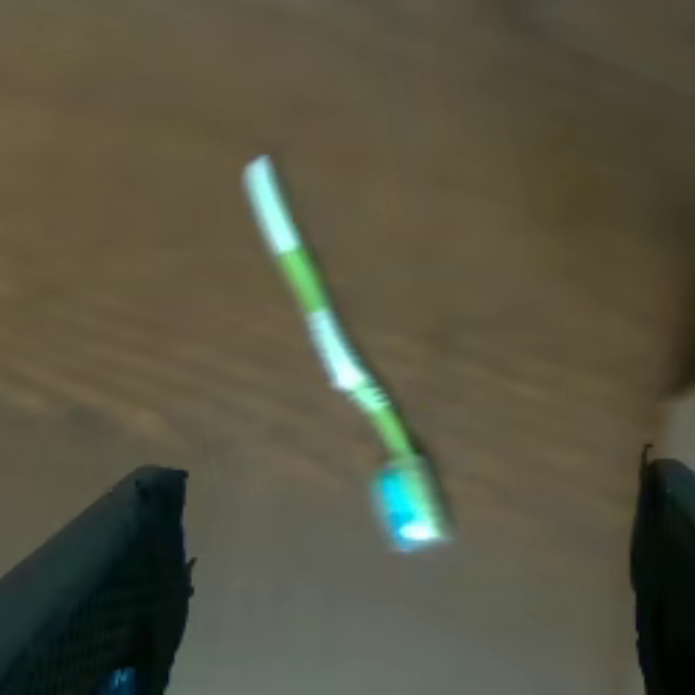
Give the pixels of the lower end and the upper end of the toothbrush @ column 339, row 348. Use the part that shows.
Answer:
column 440, row 540 and column 243, row 165
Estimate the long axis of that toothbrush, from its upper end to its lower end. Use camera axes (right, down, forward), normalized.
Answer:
[0.46, 0.86, -0.22]
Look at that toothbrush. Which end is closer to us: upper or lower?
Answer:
The lower end
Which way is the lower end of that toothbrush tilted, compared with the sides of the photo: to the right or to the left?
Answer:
To the right
